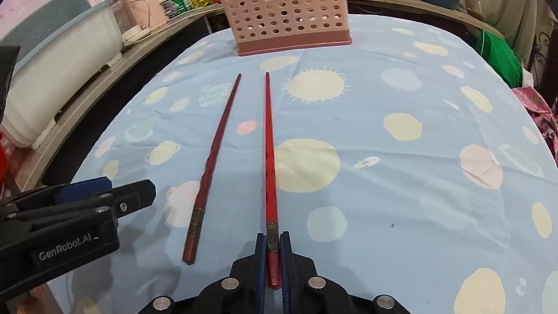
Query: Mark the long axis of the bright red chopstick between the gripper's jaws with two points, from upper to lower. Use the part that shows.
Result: (267, 72) and (274, 289)
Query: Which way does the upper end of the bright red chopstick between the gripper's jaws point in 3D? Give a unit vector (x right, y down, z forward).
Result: (-0.05, -0.72, 0.69)
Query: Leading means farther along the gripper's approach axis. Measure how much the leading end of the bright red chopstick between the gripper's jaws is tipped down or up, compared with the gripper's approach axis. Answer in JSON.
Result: {"direction": "up", "degrees": 39}
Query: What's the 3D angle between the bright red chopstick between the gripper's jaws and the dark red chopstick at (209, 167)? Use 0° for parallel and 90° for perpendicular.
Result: 5 deg
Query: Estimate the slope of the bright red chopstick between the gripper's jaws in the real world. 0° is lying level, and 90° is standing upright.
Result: 1 deg
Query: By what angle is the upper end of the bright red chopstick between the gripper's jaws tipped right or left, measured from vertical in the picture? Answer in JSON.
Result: {"direction": "left", "degrees": 2}
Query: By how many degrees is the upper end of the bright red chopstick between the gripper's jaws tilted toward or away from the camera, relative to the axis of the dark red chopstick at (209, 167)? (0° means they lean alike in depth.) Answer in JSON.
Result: {"direction": "away", "degrees": 2}
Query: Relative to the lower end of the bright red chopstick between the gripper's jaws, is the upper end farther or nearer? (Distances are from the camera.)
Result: farther
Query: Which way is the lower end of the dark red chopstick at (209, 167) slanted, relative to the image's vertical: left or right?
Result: left
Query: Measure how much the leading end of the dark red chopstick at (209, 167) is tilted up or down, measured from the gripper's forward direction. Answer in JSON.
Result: {"direction": "up", "degrees": 41}
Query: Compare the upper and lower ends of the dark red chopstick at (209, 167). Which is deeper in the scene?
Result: the upper end
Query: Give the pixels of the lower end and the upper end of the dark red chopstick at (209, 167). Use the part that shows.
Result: (188, 264) and (240, 73)
